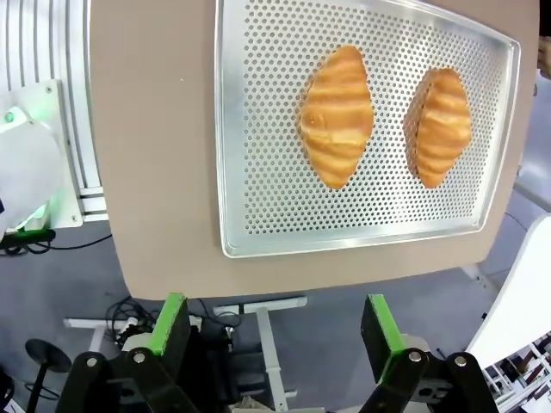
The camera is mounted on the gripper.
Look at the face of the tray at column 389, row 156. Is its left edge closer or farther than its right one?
closer
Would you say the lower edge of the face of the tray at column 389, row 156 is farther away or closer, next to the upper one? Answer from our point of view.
farther away
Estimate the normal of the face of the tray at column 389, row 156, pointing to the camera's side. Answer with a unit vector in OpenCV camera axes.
(0.18, 0.44, -0.88)
